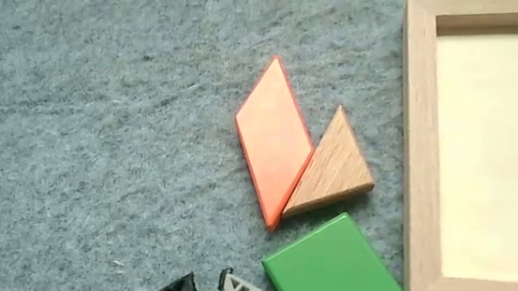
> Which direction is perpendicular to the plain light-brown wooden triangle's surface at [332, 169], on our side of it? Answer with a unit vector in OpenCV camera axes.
(-0.11, -0.46, -0.88)
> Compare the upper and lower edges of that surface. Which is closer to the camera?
lower
